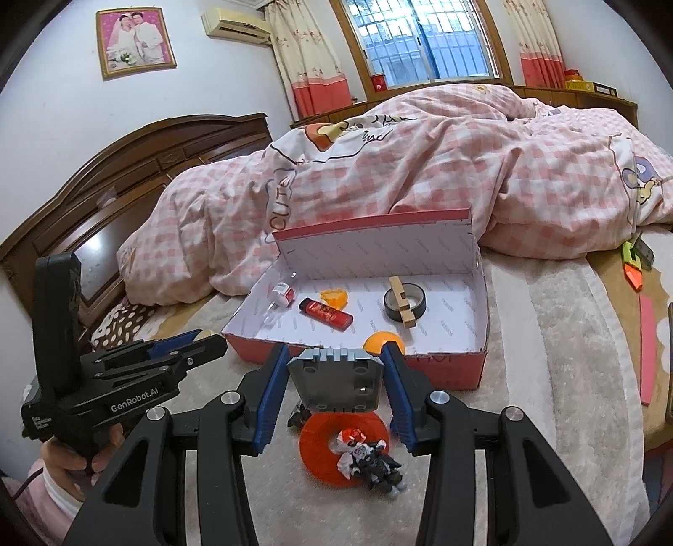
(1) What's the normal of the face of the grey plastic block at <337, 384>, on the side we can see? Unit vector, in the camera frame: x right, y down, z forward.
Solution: [-0.11, 0.38, -0.92]
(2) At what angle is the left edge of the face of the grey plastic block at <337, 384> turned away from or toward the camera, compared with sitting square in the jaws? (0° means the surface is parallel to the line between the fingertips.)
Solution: 6° away.
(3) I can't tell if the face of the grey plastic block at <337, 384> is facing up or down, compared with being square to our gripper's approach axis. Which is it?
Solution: Down.
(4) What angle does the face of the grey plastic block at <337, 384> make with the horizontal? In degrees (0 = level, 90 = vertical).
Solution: 77°.
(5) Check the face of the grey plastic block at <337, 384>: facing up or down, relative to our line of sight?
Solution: Down.
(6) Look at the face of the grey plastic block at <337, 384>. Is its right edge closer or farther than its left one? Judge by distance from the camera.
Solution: Closer.
